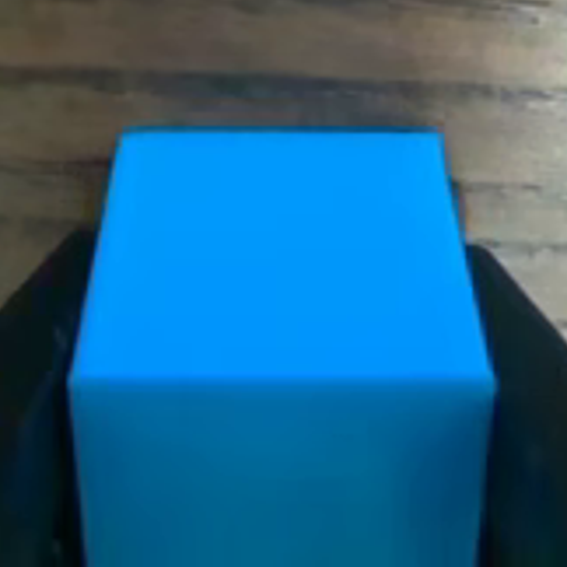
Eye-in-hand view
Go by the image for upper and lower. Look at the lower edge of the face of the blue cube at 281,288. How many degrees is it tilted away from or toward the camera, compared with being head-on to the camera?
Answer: 44° toward the camera.
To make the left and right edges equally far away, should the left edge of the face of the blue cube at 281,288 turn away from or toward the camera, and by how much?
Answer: Turn it 3° away from the camera.
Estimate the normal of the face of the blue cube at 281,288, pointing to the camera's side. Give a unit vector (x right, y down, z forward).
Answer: (0.04, -0.70, -0.71)
